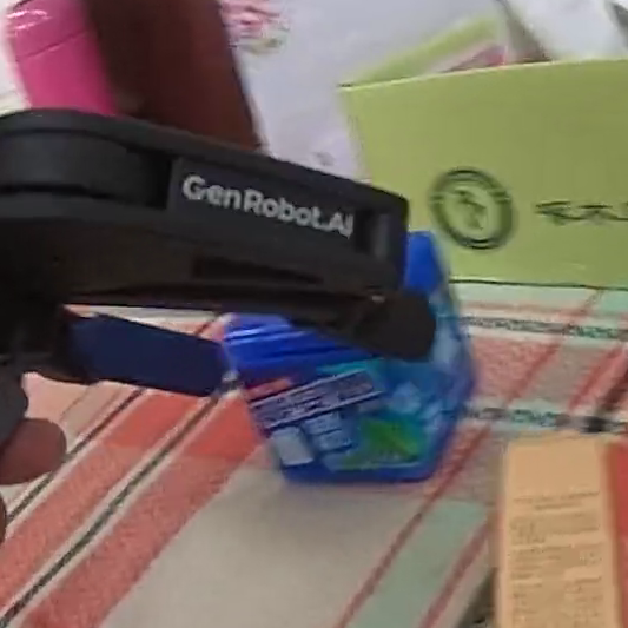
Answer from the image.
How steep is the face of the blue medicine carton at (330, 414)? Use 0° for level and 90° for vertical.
89 degrees
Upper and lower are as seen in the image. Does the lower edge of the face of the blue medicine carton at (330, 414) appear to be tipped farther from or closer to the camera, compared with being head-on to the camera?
farther
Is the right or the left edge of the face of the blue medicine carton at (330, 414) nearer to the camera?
right
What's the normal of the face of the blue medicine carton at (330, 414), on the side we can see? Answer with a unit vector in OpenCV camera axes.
x=-0.36, y=0.47, z=-0.80
